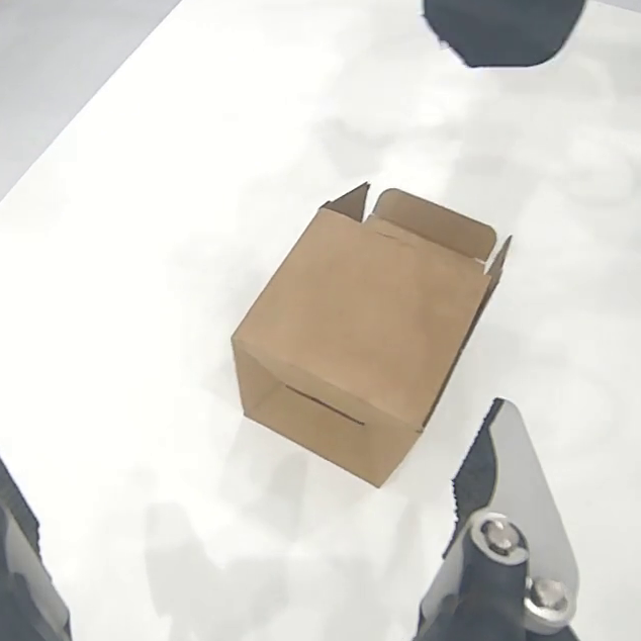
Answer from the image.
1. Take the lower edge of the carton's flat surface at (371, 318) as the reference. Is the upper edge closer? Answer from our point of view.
No
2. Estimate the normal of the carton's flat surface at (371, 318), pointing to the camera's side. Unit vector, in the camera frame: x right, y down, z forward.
x=0.07, y=-0.54, z=-0.84
